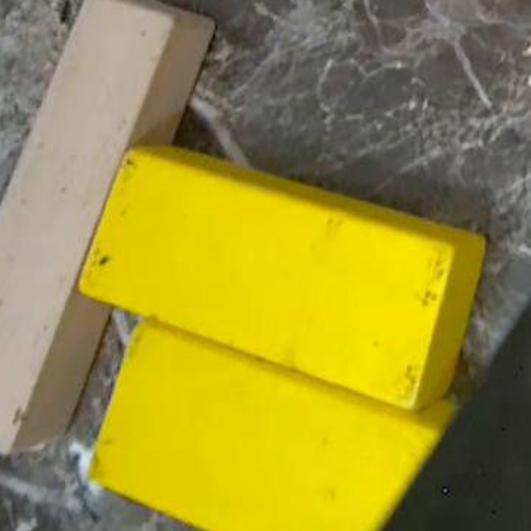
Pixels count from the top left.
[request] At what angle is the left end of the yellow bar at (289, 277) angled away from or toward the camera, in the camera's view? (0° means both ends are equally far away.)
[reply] Away from the camera by 34°.
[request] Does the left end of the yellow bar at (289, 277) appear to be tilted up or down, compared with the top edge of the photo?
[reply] Up.
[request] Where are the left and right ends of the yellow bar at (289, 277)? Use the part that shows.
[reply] (100, 201) and (463, 348)
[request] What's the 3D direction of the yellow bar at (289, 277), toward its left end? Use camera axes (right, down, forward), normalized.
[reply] [-0.74, -0.35, 0.57]
